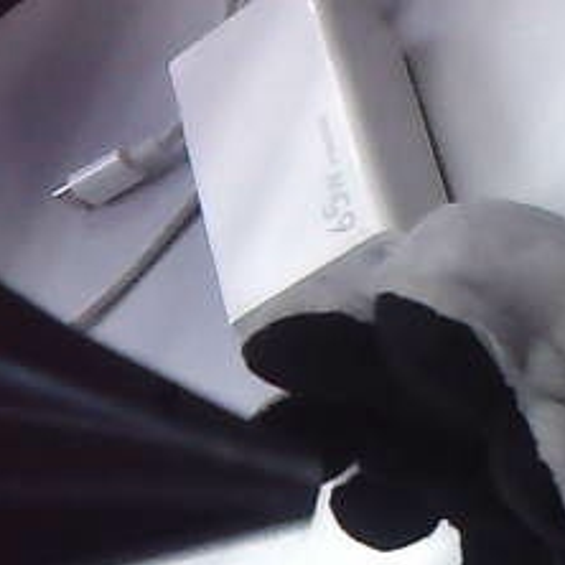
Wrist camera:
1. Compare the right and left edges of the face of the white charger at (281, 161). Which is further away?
The left edge
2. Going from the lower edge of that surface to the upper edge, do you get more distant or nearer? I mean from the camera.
More distant
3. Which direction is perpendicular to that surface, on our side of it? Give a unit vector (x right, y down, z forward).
(-0.65, -0.34, -0.68)
